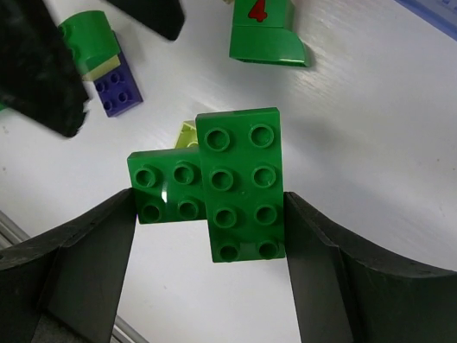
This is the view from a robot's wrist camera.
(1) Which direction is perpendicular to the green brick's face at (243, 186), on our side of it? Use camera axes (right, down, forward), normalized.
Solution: x=-0.02, y=0.28, z=-0.96
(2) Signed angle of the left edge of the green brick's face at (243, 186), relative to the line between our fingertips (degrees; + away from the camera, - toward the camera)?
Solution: 2
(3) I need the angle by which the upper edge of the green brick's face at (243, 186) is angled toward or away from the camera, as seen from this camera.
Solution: 19° toward
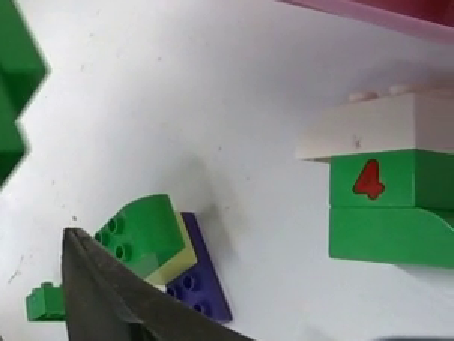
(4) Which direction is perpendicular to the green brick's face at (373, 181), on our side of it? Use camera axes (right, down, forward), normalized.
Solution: x=-0.73, y=-0.09, z=-0.67
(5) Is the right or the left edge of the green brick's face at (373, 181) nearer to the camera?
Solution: Right
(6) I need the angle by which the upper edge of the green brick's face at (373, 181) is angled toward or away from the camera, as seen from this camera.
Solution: 6° away
